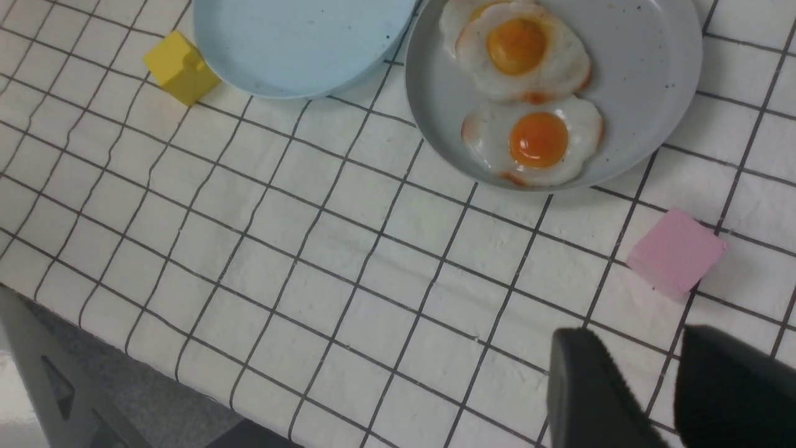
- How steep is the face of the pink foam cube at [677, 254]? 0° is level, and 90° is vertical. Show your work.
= Normal (right, down, forward): [-0.28, -0.26, -0.92]
Up: [-0.27, -0.24, -0.93]
Result: 1°.
